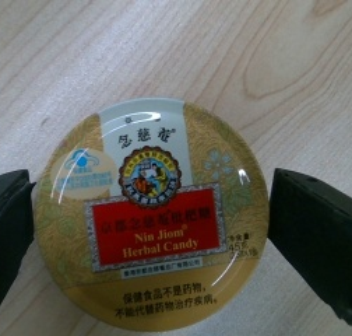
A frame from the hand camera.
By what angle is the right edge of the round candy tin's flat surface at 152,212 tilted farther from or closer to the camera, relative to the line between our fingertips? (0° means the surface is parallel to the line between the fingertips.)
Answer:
4 degrees farther
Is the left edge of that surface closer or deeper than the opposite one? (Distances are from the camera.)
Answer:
closer
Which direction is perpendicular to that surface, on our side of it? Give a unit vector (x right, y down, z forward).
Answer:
(0.24, 0.02, -0.97)
